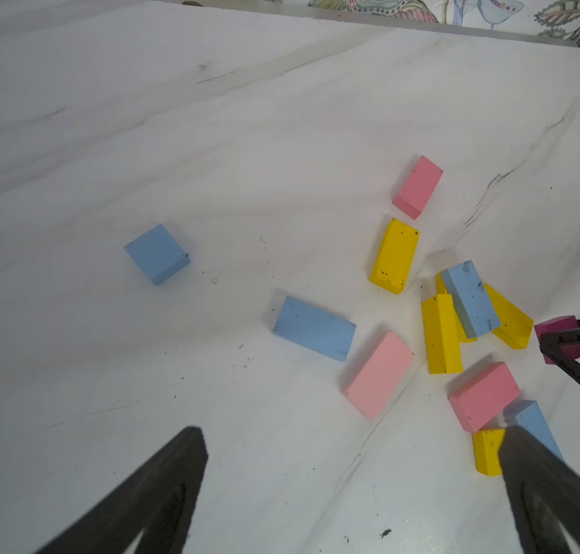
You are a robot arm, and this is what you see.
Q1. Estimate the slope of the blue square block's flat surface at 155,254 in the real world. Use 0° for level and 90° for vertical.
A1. 3 degrees

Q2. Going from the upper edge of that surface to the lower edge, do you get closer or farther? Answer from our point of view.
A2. Closer

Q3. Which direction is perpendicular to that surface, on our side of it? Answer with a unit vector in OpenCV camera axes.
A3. x=0.10, y=-0.26, z=-0.96

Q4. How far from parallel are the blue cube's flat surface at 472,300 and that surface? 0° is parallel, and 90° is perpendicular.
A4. 3 degrees

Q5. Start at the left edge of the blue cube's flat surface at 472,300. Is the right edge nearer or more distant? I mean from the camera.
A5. More distant

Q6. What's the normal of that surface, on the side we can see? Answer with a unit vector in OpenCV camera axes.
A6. x=0.10, y=-0.31, z=-0.95

